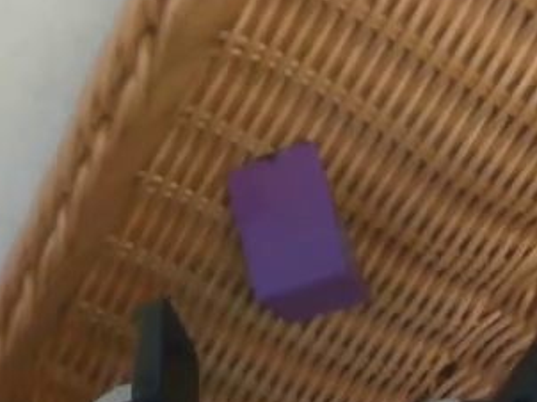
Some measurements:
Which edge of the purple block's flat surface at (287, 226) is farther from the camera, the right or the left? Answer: the left edge
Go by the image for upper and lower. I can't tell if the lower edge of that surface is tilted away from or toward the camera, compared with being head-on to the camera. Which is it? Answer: toward the camera
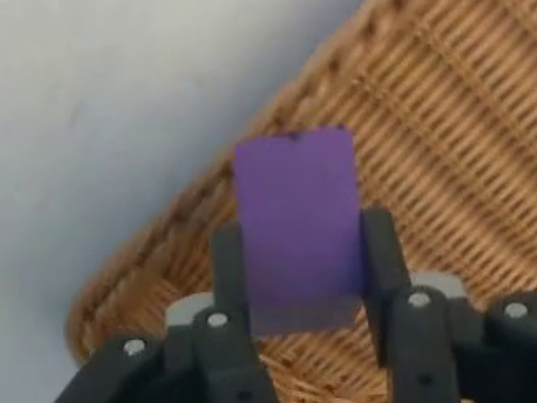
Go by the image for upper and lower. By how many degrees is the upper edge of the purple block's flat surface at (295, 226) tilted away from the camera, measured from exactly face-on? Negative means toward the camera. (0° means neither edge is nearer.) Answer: 12
